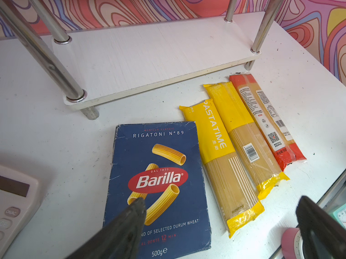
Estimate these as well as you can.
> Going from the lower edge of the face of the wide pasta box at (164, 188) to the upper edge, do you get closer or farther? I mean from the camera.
Farther
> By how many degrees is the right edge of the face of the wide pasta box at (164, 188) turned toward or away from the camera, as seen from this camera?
4 degrees toward the camera
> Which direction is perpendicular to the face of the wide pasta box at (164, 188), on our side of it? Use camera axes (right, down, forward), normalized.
x=-0.01, y=-0.50, z=-0.87
